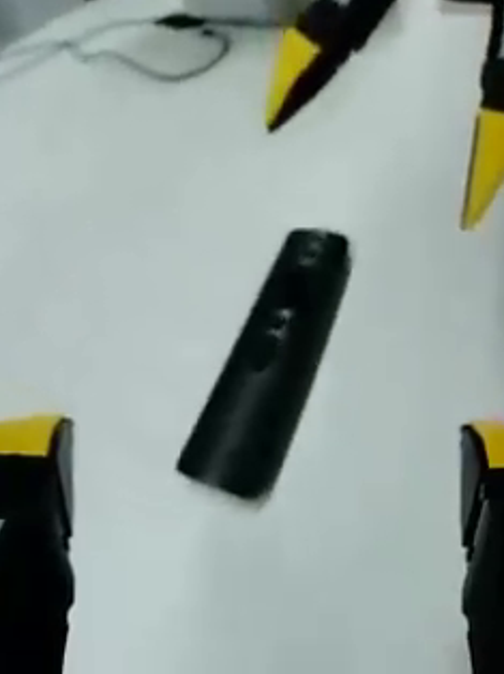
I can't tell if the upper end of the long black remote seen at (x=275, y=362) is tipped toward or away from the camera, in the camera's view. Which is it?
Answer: Away
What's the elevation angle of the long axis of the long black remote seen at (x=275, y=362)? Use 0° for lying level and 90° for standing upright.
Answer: 1 degree
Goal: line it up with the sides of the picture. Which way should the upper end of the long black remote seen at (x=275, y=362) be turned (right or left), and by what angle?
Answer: Turn it 21 degrees left
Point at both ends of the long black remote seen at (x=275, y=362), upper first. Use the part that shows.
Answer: (x=323, y=229) and (x=223, y=491)
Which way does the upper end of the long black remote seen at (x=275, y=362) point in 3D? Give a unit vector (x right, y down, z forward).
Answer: x=0.35, y=-0.82, z=0.45
